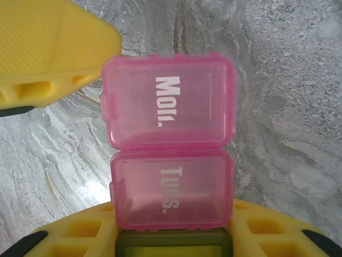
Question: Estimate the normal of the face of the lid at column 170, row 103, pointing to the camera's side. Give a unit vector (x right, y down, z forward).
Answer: (-0.02, 0.20, -0.98)

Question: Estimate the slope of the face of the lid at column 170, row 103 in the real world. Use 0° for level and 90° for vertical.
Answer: 21°.

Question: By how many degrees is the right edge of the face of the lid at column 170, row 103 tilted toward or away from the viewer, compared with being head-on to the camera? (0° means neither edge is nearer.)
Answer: Toward by 2°.

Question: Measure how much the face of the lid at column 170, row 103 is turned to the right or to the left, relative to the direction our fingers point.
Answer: Left by 1°.

